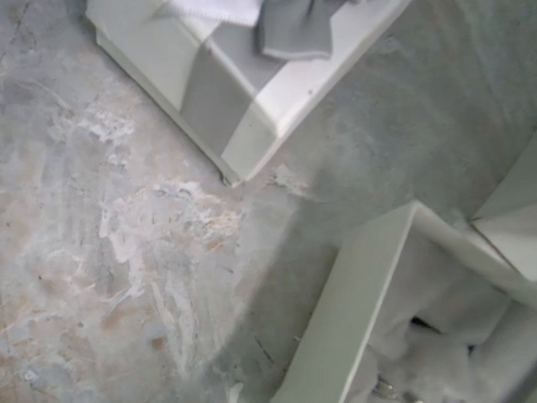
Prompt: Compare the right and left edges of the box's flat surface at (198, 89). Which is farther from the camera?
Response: the left edge

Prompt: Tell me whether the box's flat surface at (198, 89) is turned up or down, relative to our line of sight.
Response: down

